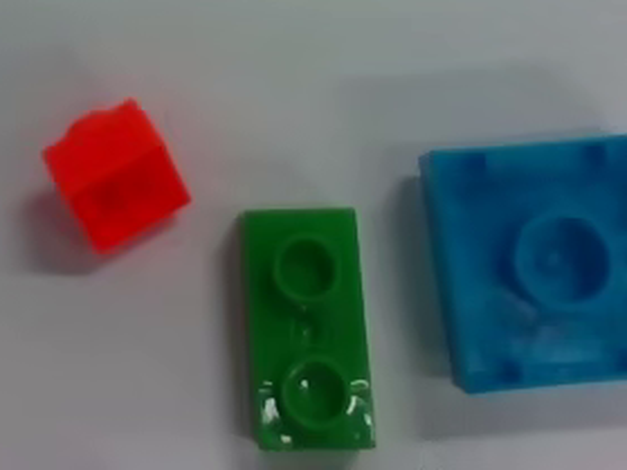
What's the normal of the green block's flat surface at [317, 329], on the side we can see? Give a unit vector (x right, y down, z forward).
[0.01, -0.03, -1.00]
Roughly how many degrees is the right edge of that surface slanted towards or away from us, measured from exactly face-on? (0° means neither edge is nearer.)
1° away from us.
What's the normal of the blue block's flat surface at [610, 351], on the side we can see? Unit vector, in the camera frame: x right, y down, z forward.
[0.08, 0.00, -1.00]
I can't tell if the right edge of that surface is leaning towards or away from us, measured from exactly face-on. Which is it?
Away from us.
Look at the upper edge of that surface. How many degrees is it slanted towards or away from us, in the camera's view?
4° towards us.
